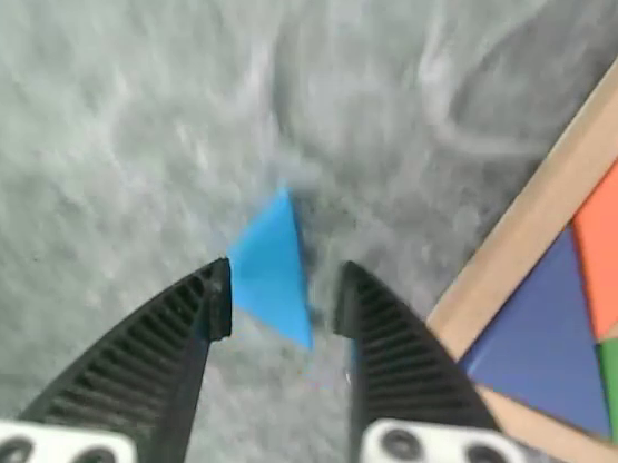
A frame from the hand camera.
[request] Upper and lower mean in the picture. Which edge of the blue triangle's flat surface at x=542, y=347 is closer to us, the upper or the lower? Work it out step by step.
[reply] Normal (right, down, forward): (0.05, 0.37, -0.93)
Result: upper
